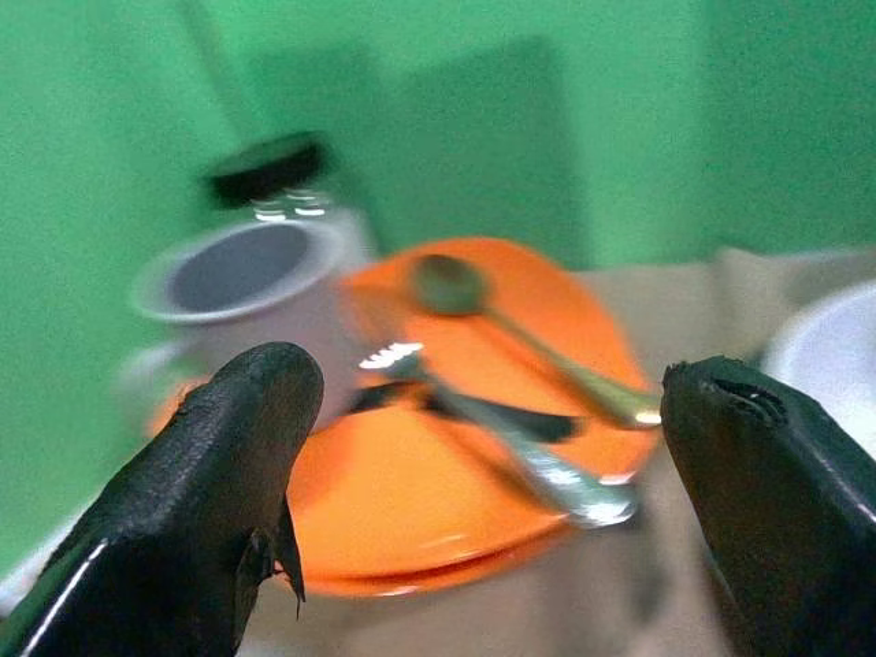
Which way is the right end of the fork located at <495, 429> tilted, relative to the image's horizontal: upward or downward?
Downward
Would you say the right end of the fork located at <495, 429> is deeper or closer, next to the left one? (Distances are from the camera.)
Closer
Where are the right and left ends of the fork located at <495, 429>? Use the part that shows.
<624, 528> and <377, 339>
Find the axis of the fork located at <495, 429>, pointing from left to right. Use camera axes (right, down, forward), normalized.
x=0.51, y=0.31, z=-0.80
